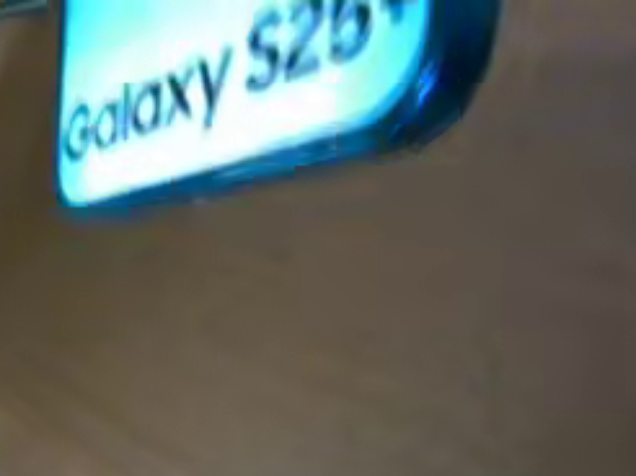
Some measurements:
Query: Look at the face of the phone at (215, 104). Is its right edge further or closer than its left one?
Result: closer
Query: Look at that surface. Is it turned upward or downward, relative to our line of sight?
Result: upward
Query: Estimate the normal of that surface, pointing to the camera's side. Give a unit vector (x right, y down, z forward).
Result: x=-0.68, y=-0.12, z=-0.72
